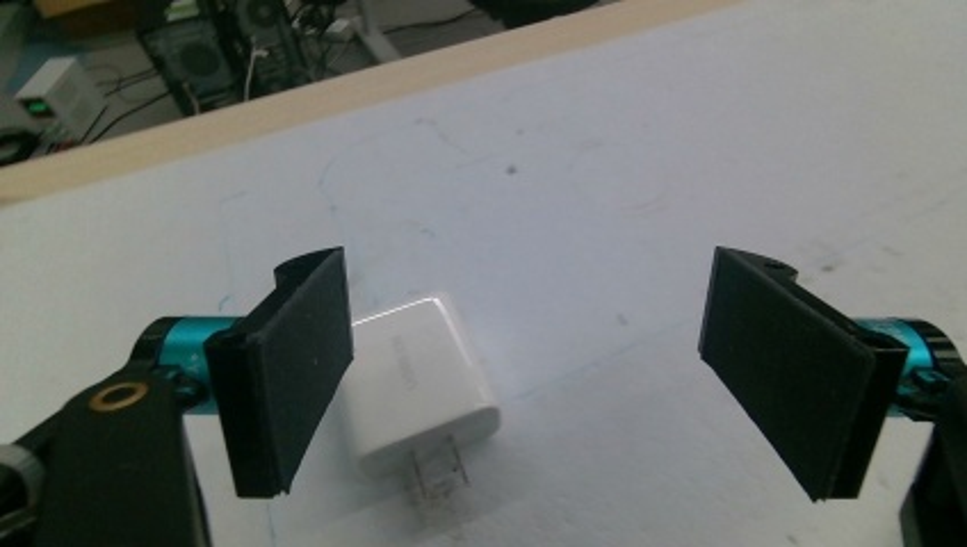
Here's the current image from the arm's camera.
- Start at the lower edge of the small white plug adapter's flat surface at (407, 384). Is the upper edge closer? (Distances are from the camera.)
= no
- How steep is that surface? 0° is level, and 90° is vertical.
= 2°
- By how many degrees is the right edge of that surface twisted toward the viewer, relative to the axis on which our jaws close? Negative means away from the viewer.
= 1
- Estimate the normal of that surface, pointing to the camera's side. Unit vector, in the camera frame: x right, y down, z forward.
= [-0.01, -0.62, -0.79]
